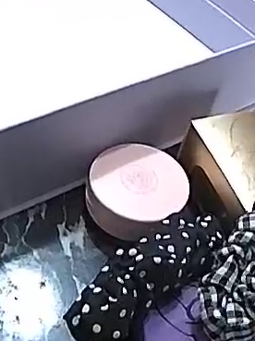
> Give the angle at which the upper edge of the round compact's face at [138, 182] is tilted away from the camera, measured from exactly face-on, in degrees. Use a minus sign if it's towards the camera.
41
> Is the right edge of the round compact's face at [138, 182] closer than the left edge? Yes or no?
no
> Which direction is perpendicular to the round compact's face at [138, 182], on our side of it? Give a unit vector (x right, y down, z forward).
x=0.17, y=-0.66, z=-0.73
